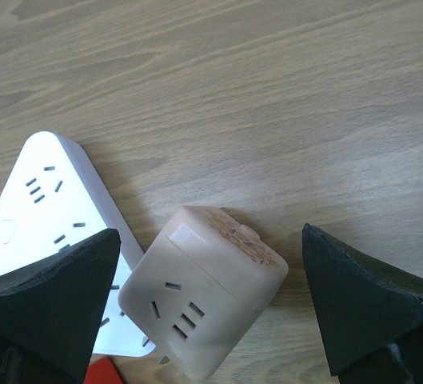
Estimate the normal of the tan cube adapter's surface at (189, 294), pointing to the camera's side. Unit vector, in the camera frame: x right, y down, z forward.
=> (-0.30, -0.07, -0.95)
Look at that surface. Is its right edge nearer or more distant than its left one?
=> Nearer.
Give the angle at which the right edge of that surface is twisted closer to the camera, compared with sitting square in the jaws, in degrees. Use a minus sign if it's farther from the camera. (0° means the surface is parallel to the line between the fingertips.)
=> 15
